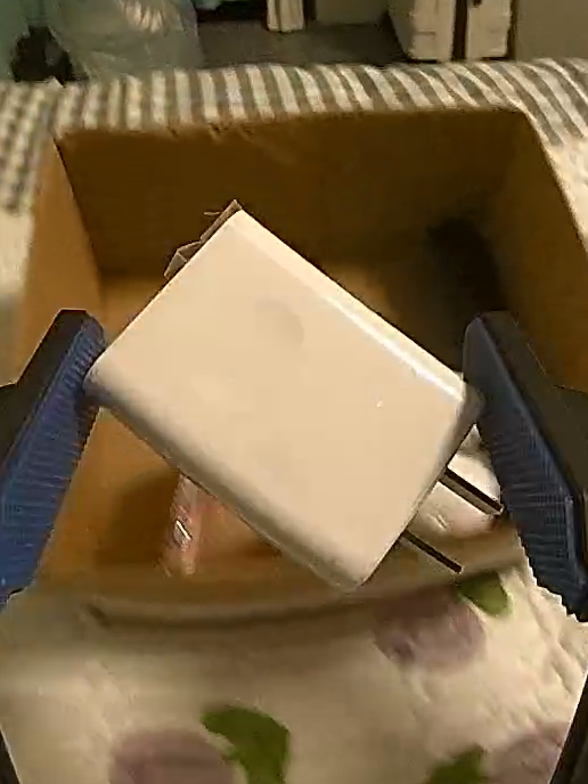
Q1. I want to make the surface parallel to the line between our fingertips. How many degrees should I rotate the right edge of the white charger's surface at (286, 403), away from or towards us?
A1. Turn it towards us by 7°.

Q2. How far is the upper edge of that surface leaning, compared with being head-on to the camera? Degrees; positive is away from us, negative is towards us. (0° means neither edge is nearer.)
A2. 11

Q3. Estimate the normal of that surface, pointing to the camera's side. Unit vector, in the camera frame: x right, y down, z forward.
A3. x=0.16, y=-0.21, z=-0.96

